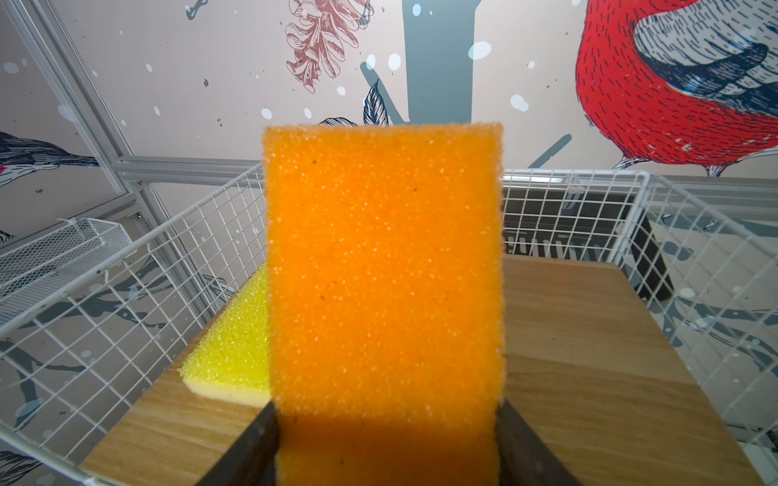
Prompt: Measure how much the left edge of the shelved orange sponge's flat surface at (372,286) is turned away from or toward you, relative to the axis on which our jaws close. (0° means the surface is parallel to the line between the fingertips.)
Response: 0°

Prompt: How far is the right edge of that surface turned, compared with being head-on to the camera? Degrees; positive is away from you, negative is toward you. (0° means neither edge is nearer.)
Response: -3

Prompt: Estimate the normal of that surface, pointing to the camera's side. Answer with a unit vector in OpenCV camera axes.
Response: [0.01, 0.04, -1.00]

